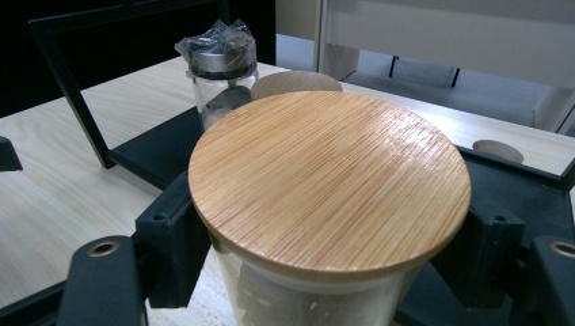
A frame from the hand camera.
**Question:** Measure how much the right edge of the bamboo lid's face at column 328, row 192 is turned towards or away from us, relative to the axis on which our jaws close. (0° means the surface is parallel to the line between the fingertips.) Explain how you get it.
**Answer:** Normal (right, down, forward): (0.00, -0.75, -0.66)
Line between the fingertips: (1.00, 0.01, 0.01)
Result: 0°

